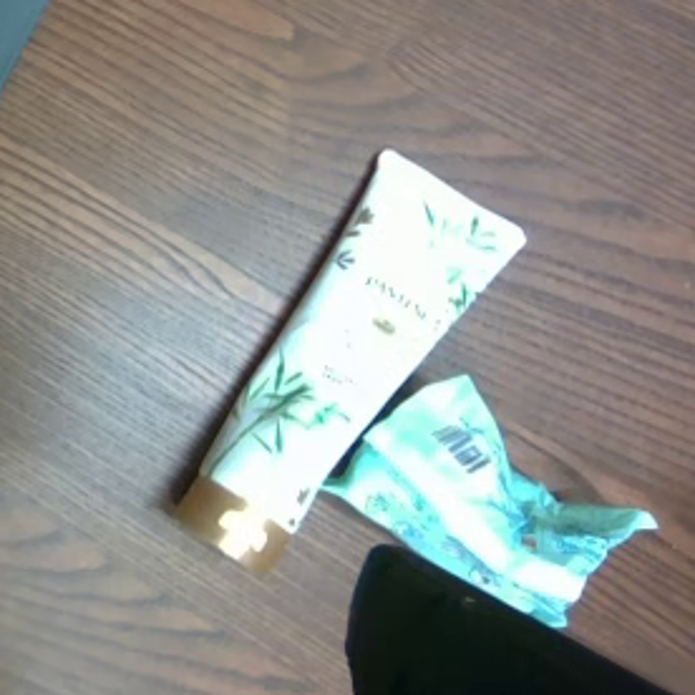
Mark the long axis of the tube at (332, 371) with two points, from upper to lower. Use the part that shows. (462, 181) and (213, 545)
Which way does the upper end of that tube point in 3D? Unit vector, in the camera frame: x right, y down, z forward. (0.49, -0.80, 0.34)
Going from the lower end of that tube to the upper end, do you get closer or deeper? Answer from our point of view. Deeper
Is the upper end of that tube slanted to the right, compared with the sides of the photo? Yep
